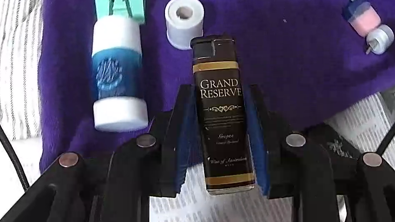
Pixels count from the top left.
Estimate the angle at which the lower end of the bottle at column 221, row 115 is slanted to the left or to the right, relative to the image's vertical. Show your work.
Ends: lower column 227, row 193; upper column 215, row 35
Result: 4° to the right.

